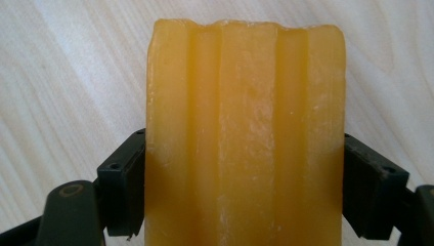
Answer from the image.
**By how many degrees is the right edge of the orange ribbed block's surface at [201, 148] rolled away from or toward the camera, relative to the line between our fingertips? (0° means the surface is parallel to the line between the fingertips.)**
0°

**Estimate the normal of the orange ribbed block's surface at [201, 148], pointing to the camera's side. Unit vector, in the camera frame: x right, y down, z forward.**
(0.01, 0.00, -1.00)

